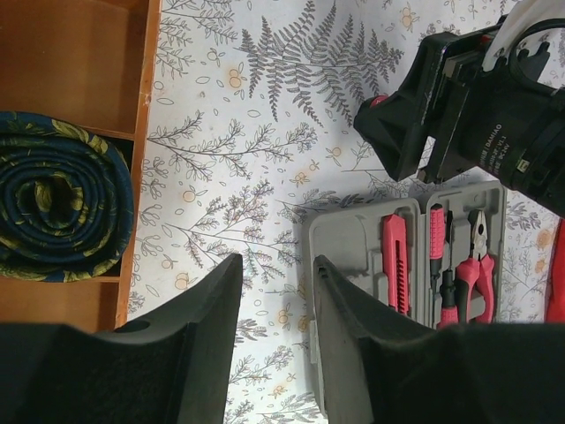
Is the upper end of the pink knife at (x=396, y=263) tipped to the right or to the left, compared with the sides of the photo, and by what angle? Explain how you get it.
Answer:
Ends: upper (x=393, y=214); lower (x=399, y=314)
Result: 3° left
